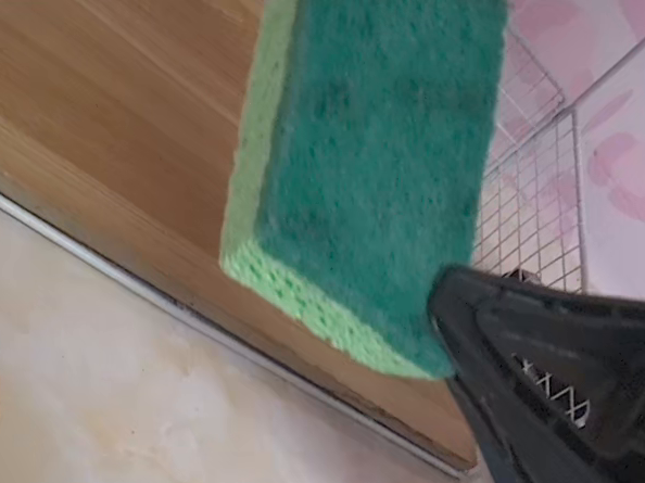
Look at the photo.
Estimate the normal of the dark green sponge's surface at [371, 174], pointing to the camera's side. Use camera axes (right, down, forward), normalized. (0.64, -0.35, -0.69)
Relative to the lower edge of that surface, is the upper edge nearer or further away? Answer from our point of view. further away
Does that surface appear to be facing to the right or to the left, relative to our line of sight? to the right
